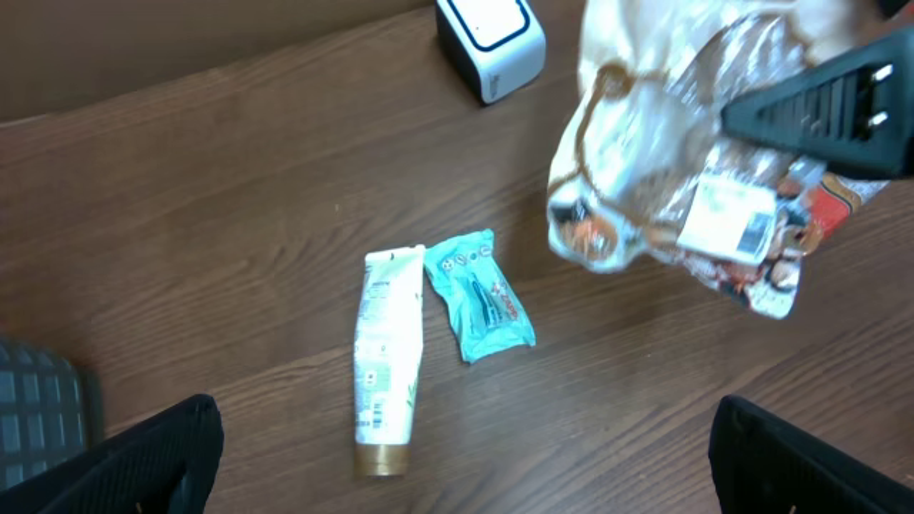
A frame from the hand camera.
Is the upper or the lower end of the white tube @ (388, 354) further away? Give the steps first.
Ends: upper (398, 244); lower (378, 475)
Axis, lower to upper (right, down, forward): [0.03, -0.92, 0.38]
Result: Upper
